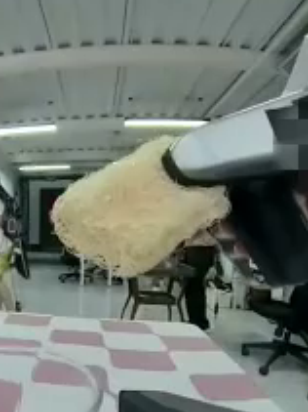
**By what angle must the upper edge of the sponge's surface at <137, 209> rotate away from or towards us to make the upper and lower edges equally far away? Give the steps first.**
Normal (right, down, forward): [0.48, -0.33, -0.81]
Result: turn it towards us by 21°

